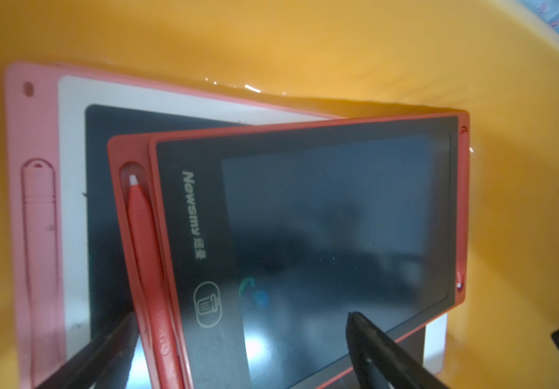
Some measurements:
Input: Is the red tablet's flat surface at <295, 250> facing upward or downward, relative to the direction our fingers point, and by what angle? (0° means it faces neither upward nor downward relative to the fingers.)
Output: 26° up
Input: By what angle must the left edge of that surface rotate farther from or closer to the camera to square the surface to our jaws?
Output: turn it 22° farther from the camera
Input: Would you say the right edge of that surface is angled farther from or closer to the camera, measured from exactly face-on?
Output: farther
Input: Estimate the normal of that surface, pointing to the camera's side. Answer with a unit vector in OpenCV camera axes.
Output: x=0.52, y=0.00, z=-0.85
